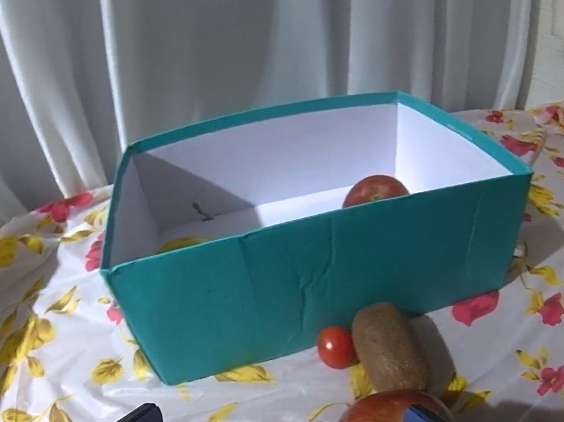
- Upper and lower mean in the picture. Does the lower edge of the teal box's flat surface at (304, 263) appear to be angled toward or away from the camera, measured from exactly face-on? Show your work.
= Normal (right, down, forward): (0.26, 0.49, -0.83)
Result: Away.
